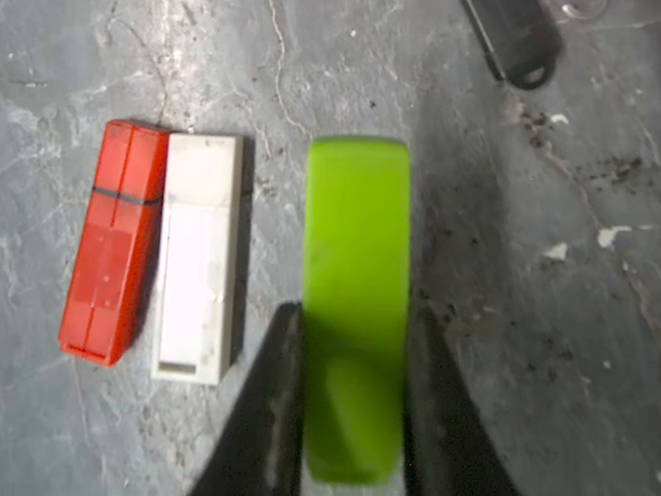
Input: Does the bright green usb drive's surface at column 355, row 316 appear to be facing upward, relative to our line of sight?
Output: no
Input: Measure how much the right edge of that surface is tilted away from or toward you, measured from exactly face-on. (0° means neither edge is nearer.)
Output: toward by 1 deg
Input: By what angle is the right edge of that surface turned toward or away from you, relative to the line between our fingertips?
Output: toward by 1 deg
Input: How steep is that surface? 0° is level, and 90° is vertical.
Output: 5 deg
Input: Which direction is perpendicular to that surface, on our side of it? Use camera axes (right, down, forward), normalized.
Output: [-0.07, 0.28, -0.96]
